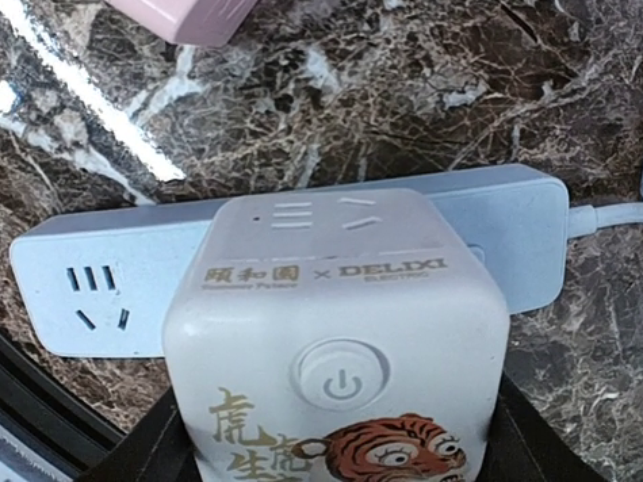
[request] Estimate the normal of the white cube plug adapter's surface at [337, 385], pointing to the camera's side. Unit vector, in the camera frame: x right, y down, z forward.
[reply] (0.05, 0.37, -0.93)
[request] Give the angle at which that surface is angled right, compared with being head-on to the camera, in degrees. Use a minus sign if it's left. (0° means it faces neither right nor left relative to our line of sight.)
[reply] 6
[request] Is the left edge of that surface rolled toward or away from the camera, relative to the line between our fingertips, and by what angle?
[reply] Toward by 6 deg.
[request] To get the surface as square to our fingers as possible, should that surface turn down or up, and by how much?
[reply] Turn it down by 14 deg.
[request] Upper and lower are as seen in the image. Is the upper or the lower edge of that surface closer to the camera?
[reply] Upper.
